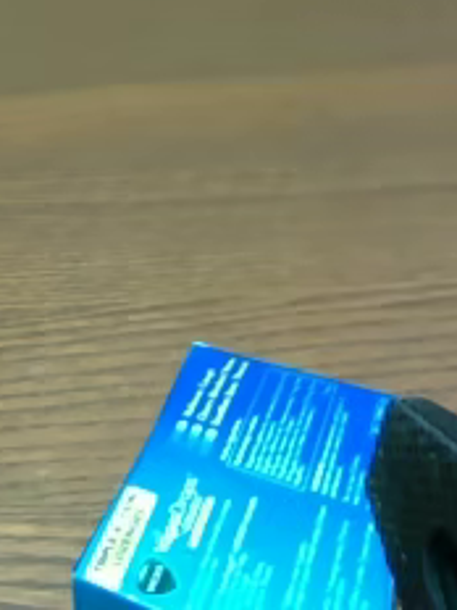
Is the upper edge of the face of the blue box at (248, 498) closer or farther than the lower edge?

Farther.

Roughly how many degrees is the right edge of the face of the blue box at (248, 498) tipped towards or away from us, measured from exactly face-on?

5° away.

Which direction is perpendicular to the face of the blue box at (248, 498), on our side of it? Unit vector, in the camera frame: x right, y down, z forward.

(0.03, -0.80, -0.60)

